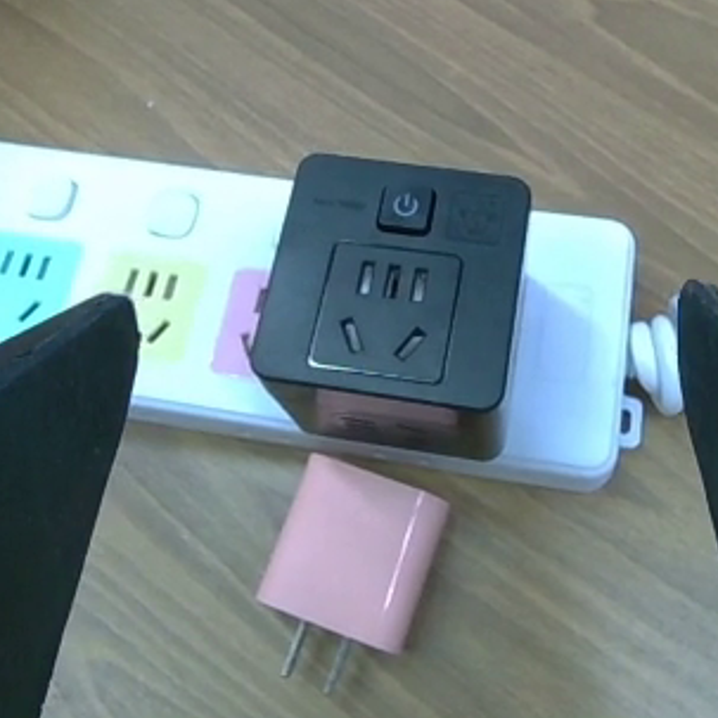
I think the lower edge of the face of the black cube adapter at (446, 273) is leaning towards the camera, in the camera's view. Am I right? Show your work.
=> Normal (right, down, forward): [-0.14, -0.28, -0.95]
Result: yep
